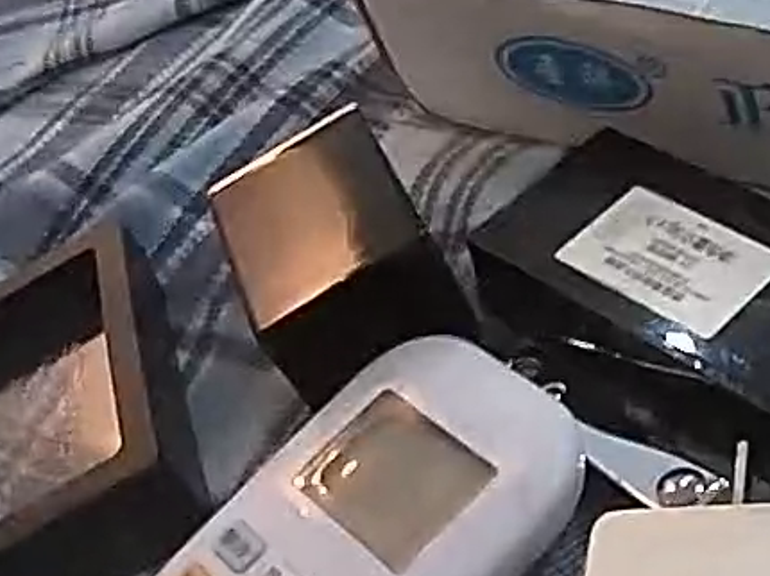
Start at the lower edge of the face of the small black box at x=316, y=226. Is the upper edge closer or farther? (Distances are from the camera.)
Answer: farther
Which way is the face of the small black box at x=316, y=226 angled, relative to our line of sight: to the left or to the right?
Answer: to the left
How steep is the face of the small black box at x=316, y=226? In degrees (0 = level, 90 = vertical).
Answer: 4 degrees
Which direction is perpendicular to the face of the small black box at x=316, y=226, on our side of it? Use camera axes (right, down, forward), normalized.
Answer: [-0.40, -0.63, -0.67]
